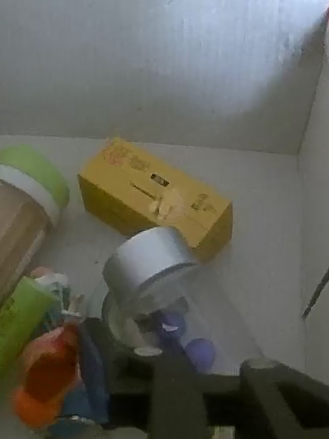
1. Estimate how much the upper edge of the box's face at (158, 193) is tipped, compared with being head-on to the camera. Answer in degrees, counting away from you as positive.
34
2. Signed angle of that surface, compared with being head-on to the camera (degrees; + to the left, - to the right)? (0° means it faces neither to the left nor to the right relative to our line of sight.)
3
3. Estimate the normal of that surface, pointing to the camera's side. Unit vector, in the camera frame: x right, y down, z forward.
x=-0.02, y=-0.52, z=-0.85
